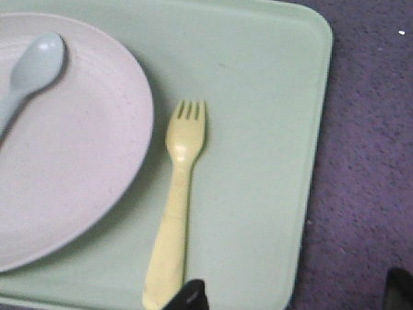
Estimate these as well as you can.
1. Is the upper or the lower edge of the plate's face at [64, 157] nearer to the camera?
Lower
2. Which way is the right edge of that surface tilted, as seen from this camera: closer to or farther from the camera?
Closer
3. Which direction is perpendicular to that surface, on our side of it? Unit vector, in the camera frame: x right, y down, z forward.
[-0.09, -0.47, -0.88]
